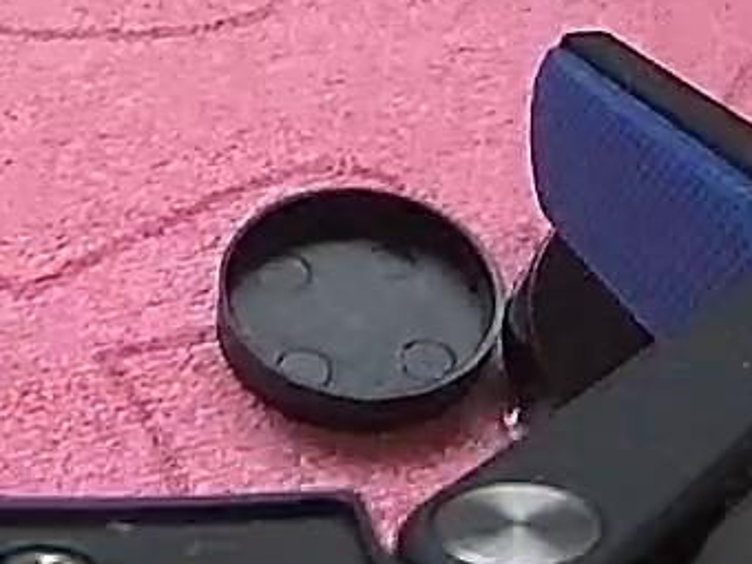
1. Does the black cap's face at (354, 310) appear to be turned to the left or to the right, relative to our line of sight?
right
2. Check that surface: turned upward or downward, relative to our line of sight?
up
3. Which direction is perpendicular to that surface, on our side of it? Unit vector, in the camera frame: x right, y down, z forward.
[0.12, -0.67, -0.73]
